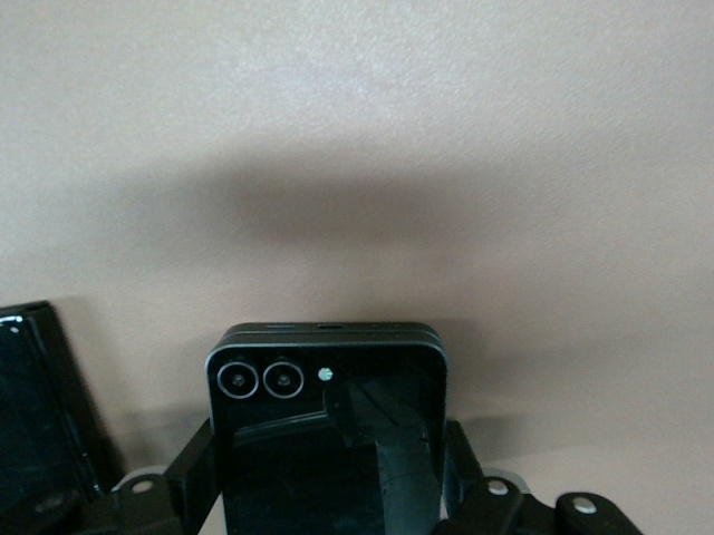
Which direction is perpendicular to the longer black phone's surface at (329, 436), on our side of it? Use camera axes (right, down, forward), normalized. (0.02, 0.24, -0.97)
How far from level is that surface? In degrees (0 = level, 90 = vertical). 2°
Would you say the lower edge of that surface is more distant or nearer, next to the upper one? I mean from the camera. more distant
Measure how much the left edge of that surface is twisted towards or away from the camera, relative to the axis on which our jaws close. towards by 1°
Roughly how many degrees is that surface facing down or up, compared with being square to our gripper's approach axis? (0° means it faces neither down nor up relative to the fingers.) down by 9°
